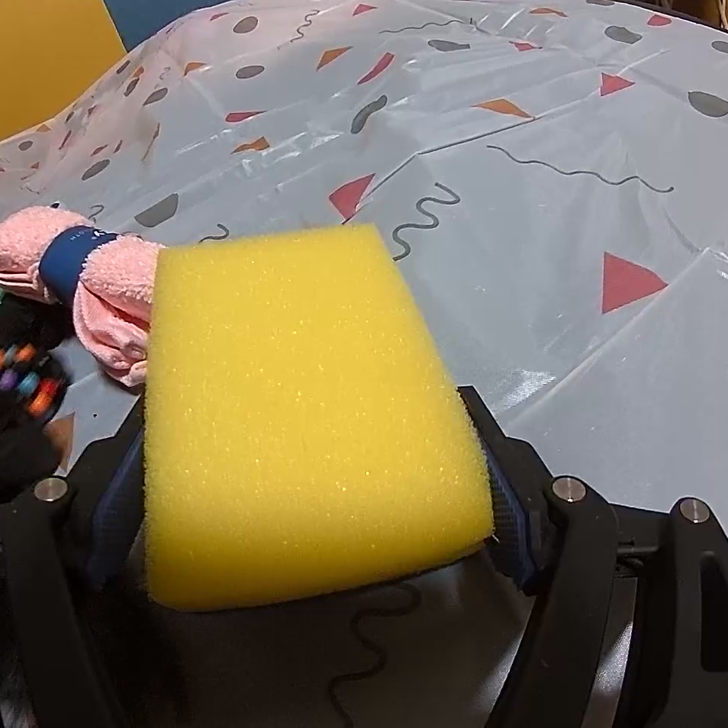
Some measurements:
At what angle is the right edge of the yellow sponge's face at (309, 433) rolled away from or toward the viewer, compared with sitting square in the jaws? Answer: 1° toward
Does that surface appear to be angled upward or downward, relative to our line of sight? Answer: up
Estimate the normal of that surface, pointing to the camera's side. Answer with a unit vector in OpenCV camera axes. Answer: (0.07, -0.62, -0.78)
